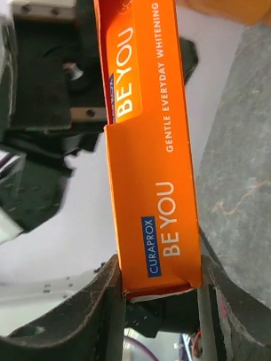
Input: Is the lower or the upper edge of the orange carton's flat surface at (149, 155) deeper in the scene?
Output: upper
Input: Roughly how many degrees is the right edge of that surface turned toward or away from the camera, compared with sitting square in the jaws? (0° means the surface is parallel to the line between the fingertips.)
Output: away by 6 degrees
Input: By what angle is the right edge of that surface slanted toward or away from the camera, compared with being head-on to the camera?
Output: away by 3 degrees
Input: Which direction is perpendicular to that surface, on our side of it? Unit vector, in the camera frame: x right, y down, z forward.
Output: x=0.01, y=-0.17, z=-0.99
